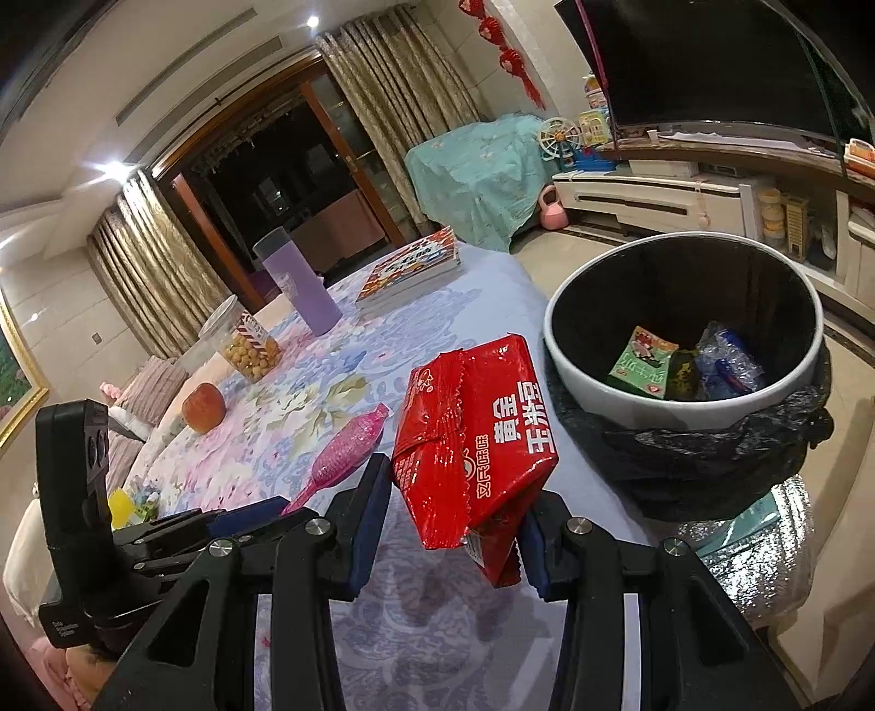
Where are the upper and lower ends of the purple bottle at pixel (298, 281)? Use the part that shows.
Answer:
(267, 234) and (331, 328)
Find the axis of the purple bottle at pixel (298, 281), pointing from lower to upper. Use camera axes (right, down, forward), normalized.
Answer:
(-0.45, -0.75, -0.49)
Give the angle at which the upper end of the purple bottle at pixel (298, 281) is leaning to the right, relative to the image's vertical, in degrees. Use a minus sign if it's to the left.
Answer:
-34
